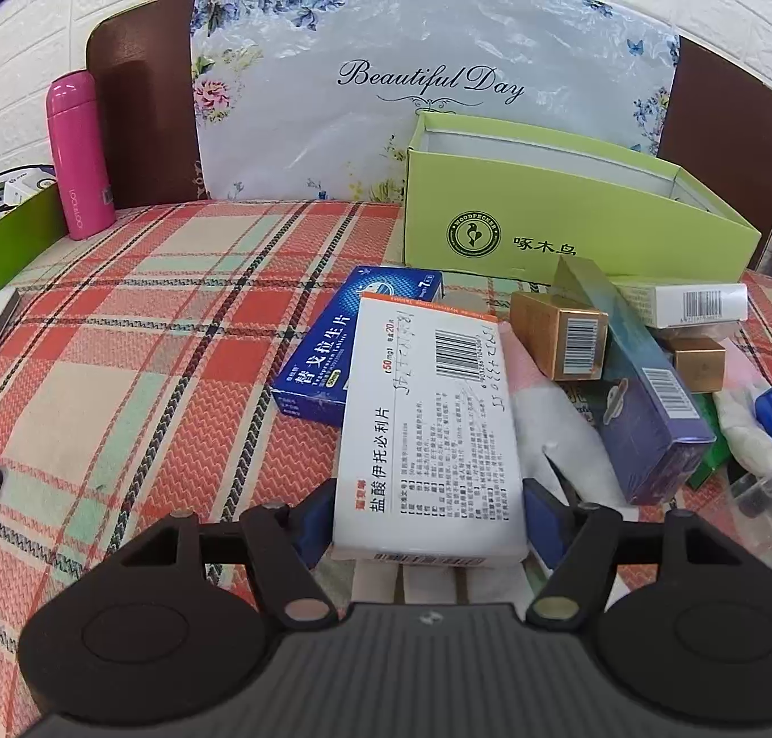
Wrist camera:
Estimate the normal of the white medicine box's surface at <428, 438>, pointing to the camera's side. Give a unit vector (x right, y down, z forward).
[0.18, -0.65, -0.74]
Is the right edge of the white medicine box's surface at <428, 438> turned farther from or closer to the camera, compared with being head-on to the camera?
Farther
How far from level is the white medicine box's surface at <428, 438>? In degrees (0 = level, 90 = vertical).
10 degrees
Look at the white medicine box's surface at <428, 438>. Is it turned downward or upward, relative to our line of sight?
Up
